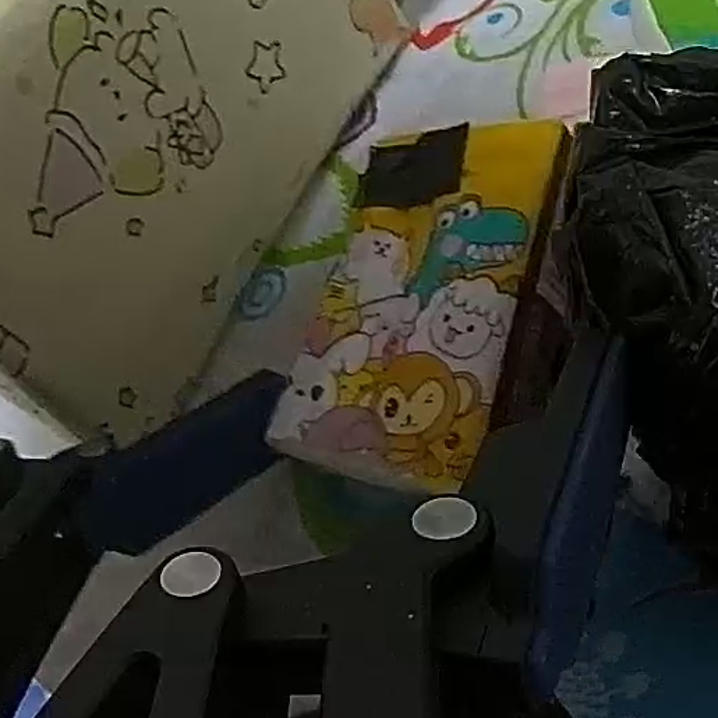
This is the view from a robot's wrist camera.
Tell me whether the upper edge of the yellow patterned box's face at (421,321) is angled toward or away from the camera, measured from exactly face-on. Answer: away
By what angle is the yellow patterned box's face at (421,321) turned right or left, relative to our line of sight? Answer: 37 degrees left
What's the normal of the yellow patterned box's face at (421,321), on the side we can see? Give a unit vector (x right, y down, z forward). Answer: (-0.61, -0.35, -0.71)
